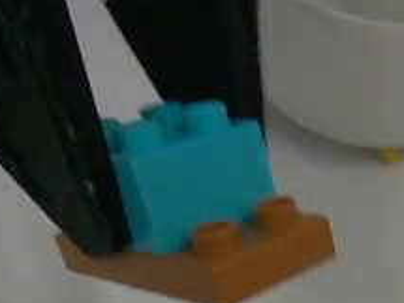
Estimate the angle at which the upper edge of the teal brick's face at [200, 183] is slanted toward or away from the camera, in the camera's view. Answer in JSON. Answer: {"direction": "away", "degrees": 1}
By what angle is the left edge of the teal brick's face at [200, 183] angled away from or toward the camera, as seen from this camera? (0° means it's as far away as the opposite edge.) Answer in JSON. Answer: {"direction": "toward", "degrees": 34}
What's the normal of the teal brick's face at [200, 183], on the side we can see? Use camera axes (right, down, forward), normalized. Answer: [0.56, -0.04, -0.83]
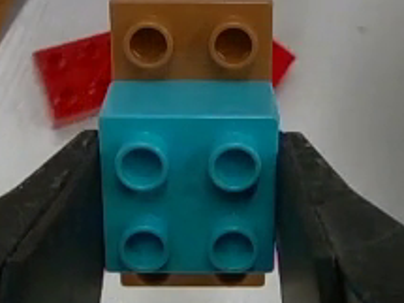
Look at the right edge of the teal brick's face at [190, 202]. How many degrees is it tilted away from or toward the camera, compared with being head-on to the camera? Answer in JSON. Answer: {"direction": "toward", "degrees": 3}
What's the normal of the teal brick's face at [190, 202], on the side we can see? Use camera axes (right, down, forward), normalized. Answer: [-0.03, 0.36, -0.93]
